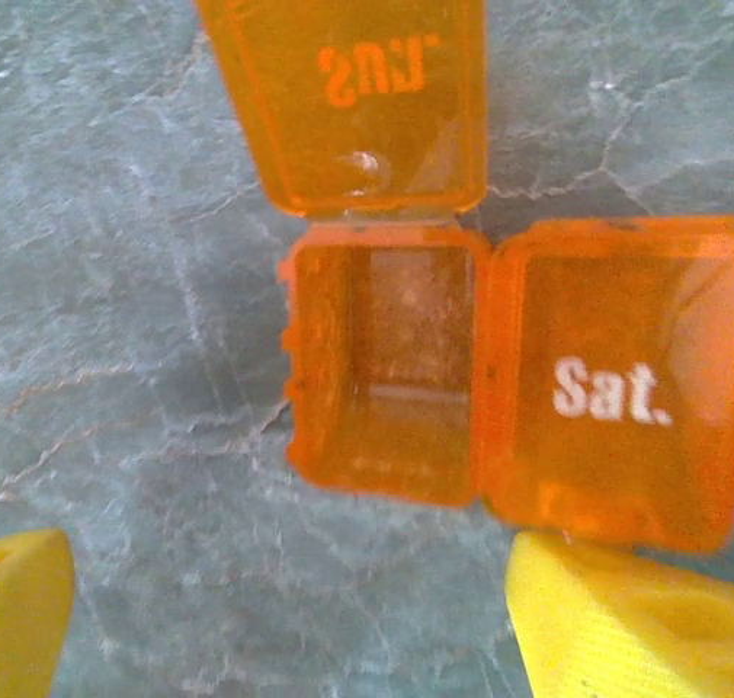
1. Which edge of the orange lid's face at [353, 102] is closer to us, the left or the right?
right
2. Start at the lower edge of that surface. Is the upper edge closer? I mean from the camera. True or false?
true
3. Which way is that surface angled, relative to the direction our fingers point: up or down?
down
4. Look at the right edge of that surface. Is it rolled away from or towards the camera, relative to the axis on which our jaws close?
towards
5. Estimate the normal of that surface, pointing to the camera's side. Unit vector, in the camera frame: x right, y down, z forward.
x=-0.19, y=0.78, z=-0.59
